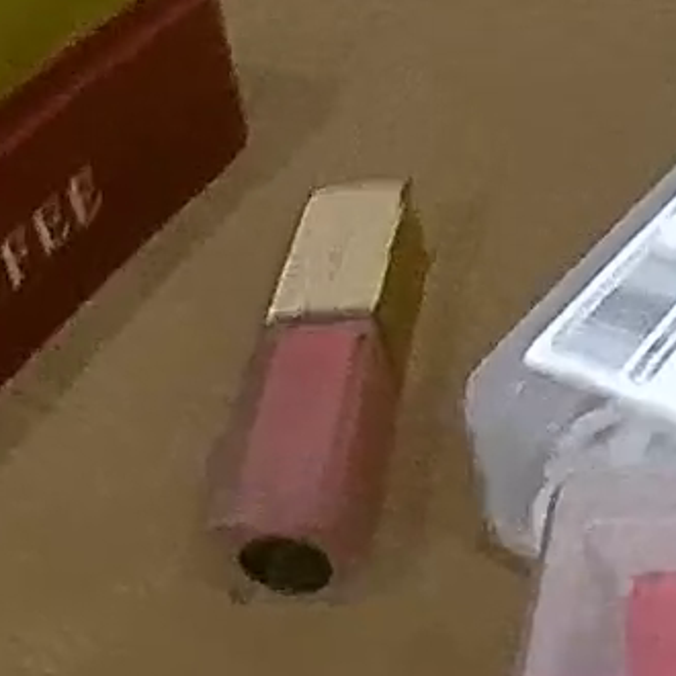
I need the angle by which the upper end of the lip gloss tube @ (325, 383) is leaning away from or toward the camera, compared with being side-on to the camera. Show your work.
Ends: upper (374, 174); lower (284, 594)
Axis, lower to upper (right, down, forward): x=0.16, y=-0.73, z=0.67
Result: away by 41°
